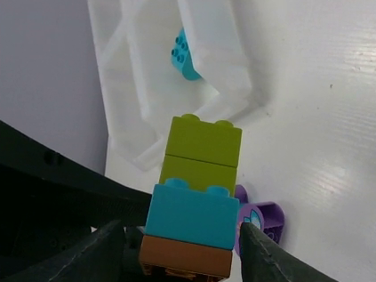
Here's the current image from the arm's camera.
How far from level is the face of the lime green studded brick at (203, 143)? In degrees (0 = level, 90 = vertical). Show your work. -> Normal (right, down, forward): x=0.10, y=-0.48, z=-0.87
Up: x=-0.83, y=-0.01, z=-0.56
Result: 66 degrees
